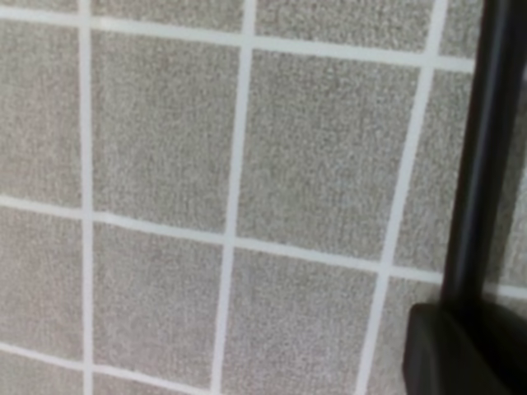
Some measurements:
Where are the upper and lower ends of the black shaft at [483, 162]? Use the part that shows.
[508, 0] and [460, 312]
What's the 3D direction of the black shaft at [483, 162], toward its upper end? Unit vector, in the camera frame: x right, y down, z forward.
x=0.03, y=-0.97, z=-0.26
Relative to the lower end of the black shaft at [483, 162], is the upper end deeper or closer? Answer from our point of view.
closer
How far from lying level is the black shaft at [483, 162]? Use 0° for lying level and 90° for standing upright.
4 degrees
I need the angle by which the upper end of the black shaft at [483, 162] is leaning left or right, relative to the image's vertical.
right by 9 degrees
